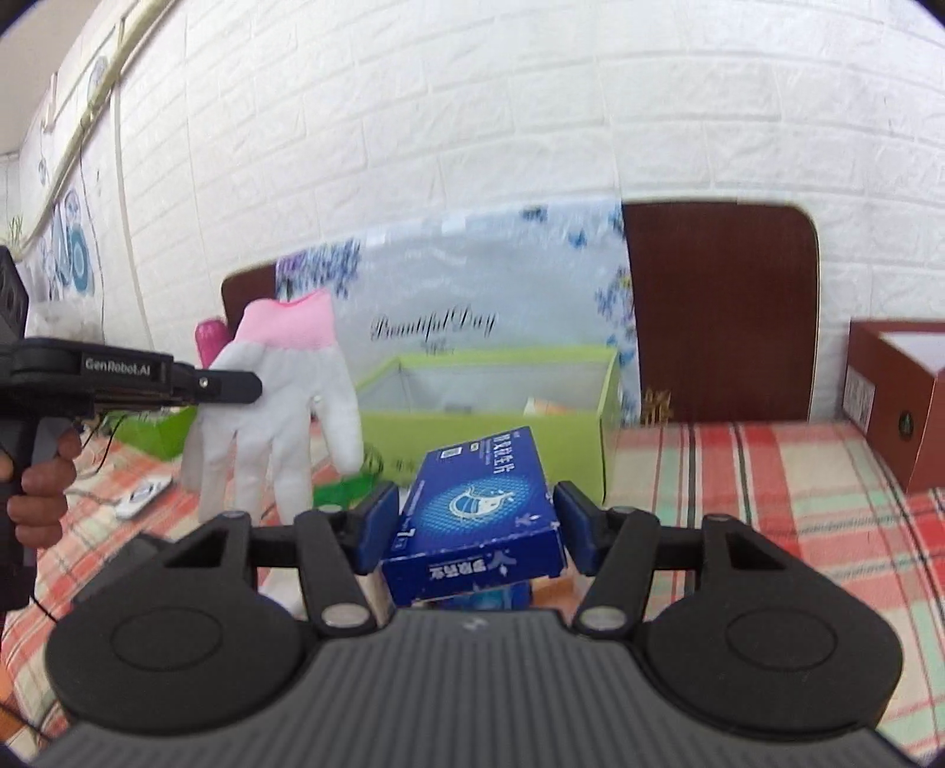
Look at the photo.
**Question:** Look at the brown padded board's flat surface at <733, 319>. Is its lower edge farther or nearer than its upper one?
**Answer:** Farther

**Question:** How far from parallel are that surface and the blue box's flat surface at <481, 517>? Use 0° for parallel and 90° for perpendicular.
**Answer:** 86°

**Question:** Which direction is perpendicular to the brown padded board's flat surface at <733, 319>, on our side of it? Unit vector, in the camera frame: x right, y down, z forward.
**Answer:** x=-0.37, y=0.34, z=-0.86

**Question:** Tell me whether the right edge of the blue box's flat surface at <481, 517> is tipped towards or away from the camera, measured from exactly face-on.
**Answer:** Towards the camera

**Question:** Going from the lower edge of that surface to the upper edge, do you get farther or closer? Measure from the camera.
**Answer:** Farther

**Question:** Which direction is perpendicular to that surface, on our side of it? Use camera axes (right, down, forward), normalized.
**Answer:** x=-0.24, y=-0.95, z=-0.20

